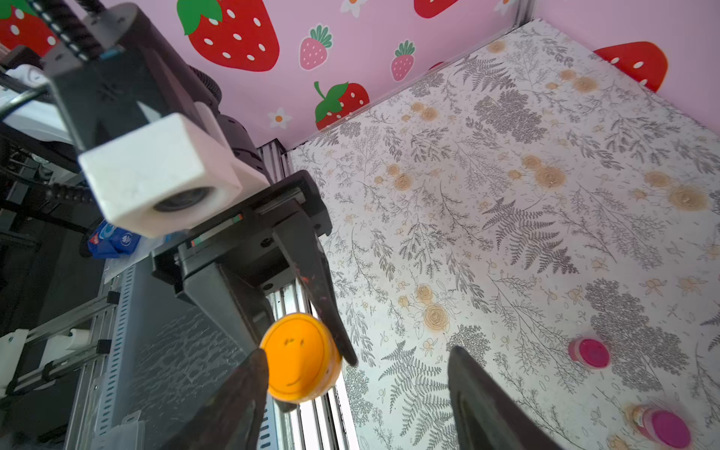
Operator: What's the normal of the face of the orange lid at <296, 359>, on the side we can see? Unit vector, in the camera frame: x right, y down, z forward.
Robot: [-0.04, -0.46, -0.89]
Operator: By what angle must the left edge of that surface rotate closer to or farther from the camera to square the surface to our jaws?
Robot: Turn it closer to the camera by 3 degrees.
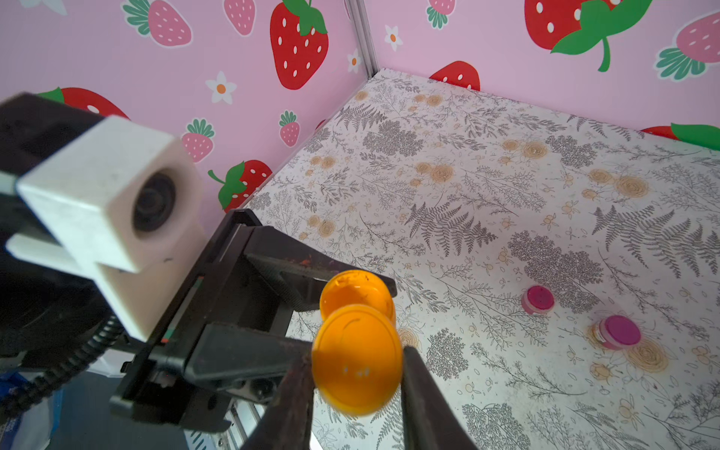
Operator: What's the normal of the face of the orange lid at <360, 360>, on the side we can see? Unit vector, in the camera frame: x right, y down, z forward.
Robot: [-0.03, -0.22, -0.97]
